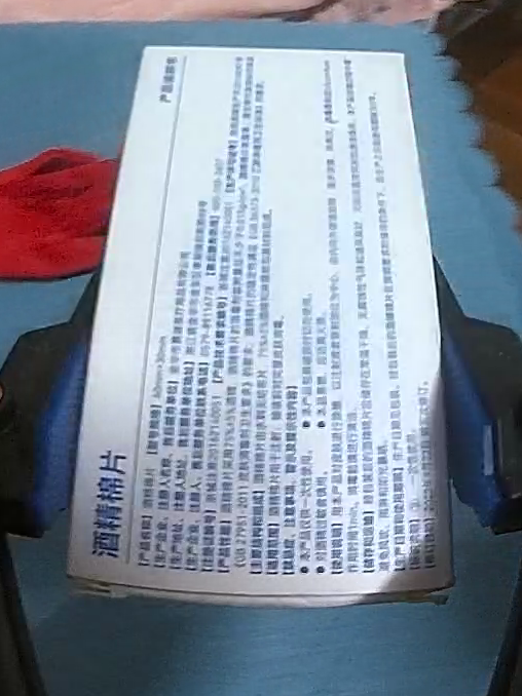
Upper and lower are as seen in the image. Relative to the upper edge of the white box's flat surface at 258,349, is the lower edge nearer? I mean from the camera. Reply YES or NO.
YES
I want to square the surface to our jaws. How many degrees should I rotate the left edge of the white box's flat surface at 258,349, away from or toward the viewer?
turn it away from the viewer by 1°
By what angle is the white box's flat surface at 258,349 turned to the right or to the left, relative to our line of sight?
right by 1°
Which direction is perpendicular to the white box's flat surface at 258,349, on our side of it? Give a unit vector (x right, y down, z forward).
[0.02, -0.29, -0.96]
